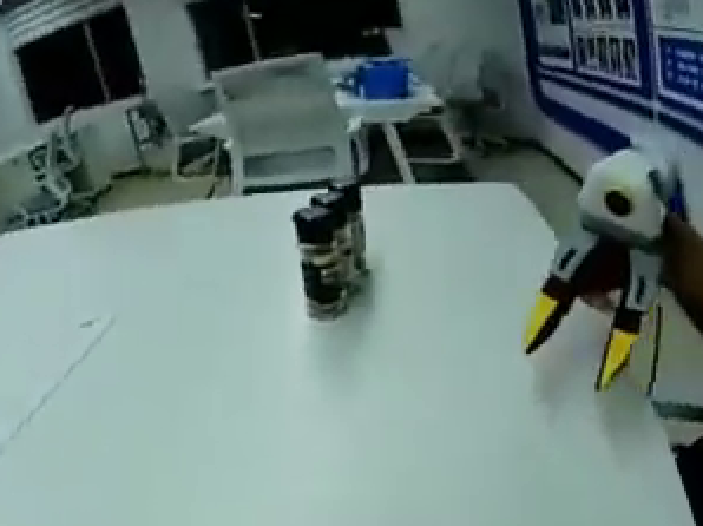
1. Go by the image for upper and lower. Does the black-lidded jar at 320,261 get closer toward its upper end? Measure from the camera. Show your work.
Ends: upper 311,204; lower 327,318
Axis, lower to upper (right, down, forward): [-0.09, -0.94, -0.34]
Result: yes
